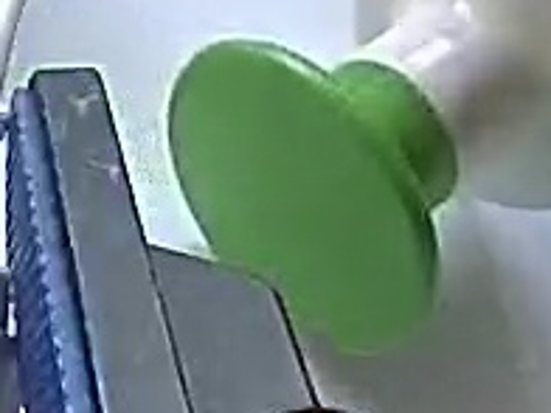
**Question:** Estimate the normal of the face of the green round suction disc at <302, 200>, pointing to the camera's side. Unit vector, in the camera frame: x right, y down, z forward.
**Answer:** [-0.60, 0.53, -0.59]

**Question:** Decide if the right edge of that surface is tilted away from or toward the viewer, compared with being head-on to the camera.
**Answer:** Toward.

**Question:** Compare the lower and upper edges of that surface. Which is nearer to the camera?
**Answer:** Upper.

